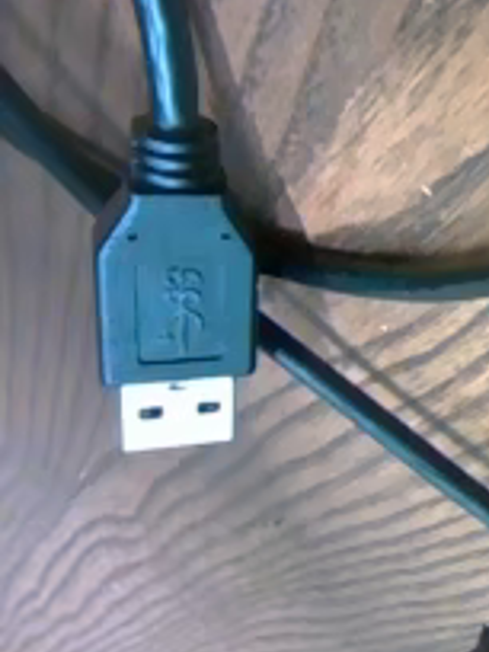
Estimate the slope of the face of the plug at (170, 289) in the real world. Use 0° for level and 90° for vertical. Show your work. Normal (right, down, forward): (0.02, 0.48, -0.88)
Up: (-0.75, 0.57, -0.34)
Result: 56 degrees.
